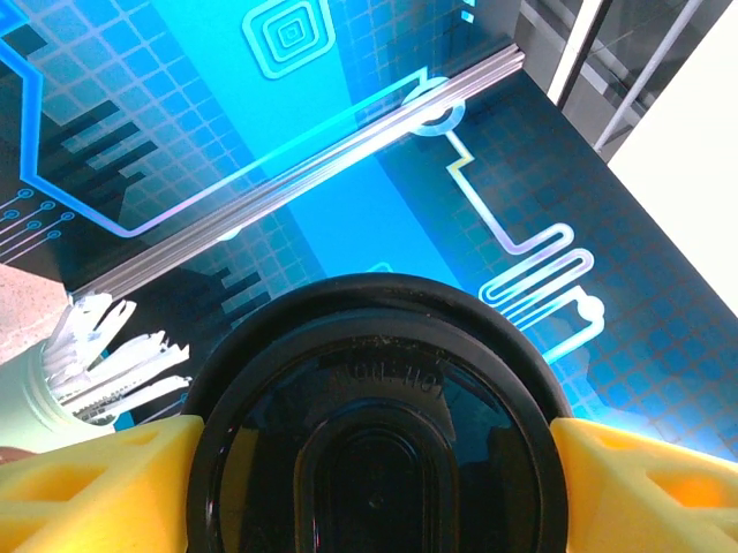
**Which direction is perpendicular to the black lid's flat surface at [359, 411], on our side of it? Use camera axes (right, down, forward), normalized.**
(0.02, -0.10, -0.99)

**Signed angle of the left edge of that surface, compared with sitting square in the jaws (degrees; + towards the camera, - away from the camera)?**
2

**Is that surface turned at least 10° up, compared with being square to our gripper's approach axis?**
Yes

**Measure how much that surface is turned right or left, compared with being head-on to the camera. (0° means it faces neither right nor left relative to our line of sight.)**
0°

